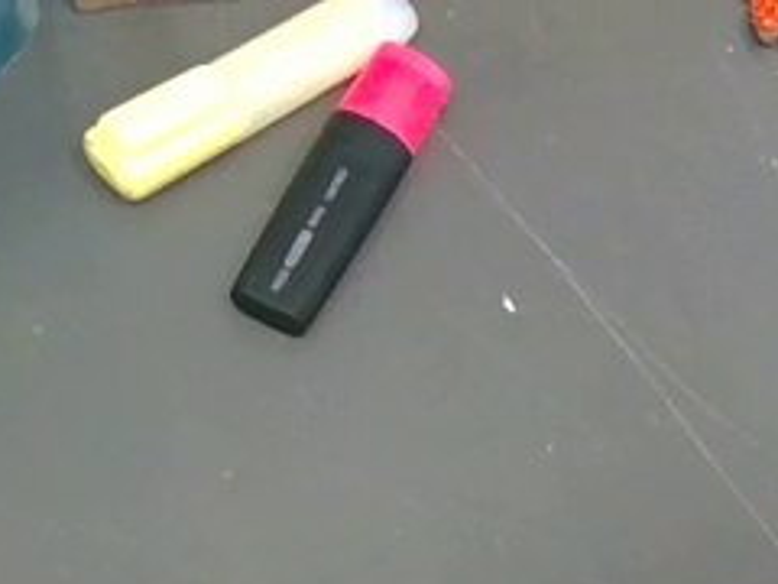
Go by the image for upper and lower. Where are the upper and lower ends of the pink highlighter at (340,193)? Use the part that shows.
(424,55) and (261,324)
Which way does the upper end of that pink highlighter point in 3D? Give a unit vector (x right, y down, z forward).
(0.45, -0.73, 0.52)
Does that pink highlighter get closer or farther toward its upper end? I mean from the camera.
Farther
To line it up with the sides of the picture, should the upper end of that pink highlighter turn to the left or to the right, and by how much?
Turn it to the left by 31°
